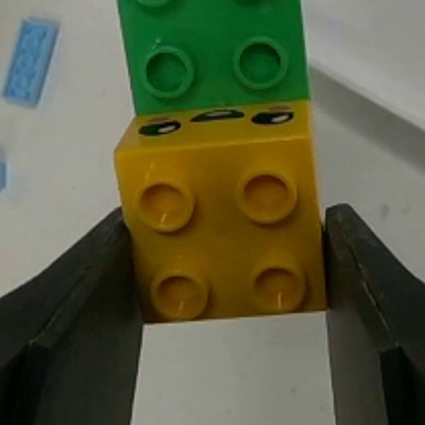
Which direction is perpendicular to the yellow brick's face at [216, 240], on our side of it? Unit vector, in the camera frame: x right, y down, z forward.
[-0.11, 0.33, -0.94]

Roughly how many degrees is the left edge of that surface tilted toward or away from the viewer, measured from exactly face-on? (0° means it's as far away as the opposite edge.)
Away from the viewer by 7°.

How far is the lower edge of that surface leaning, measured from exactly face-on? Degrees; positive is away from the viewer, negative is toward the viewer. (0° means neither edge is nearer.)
21

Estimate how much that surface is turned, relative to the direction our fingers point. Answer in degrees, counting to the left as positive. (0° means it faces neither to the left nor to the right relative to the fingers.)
3

